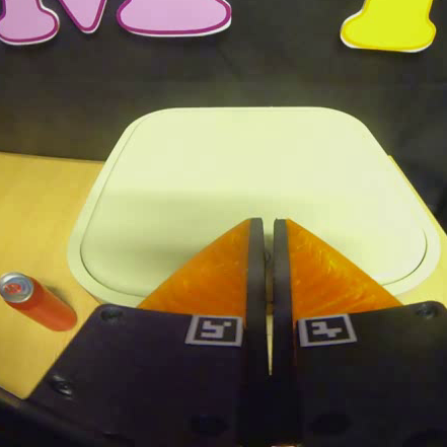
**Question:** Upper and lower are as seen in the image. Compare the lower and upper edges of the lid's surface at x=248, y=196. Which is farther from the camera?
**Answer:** the upper edge

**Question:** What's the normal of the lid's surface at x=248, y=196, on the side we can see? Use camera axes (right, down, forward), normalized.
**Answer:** (-0.03, -0.64, -0.77)

